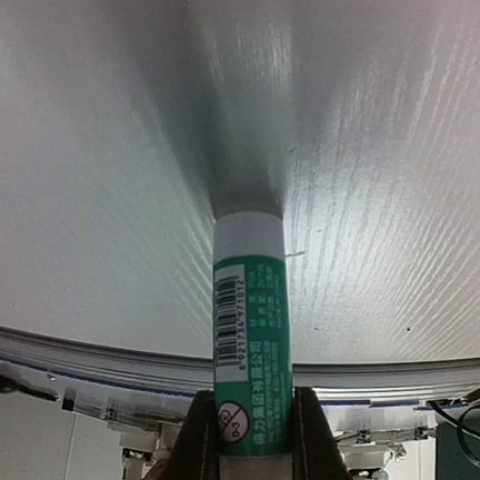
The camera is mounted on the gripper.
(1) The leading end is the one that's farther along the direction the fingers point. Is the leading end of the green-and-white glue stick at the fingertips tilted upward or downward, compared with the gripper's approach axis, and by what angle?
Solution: up by 40 degrees
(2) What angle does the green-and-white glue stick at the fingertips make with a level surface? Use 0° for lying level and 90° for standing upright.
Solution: 77 degrees
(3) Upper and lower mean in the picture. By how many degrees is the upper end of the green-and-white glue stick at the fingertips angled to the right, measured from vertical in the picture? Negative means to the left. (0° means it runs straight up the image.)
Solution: -1
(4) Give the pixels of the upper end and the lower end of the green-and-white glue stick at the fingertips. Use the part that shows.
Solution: (250,212) and (255,457)
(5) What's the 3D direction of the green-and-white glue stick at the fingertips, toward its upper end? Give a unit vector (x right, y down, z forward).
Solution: x=-0.01, y=-0.94, z=0.34
